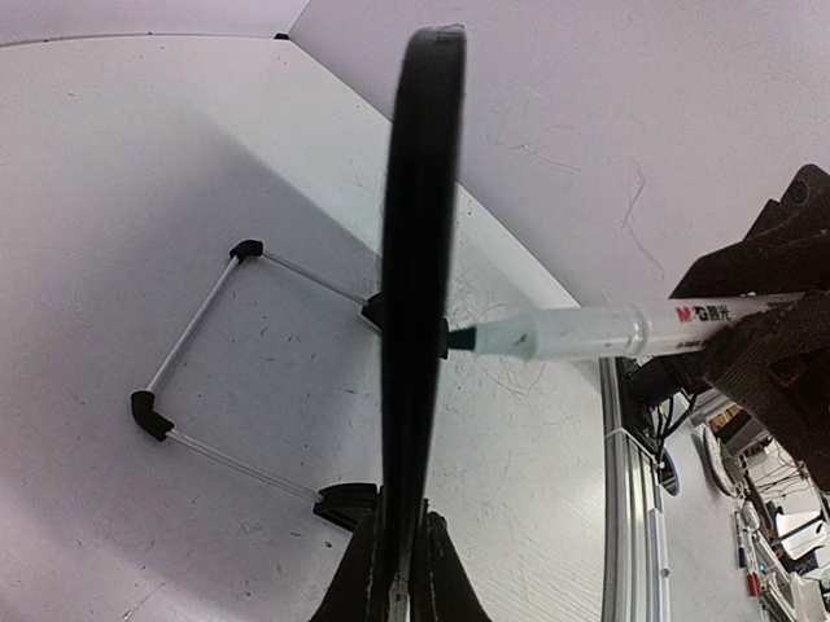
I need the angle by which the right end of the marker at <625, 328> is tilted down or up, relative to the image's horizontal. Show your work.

Ends: right <802, 301>; left <448, 350>
Result: 8 degrees up

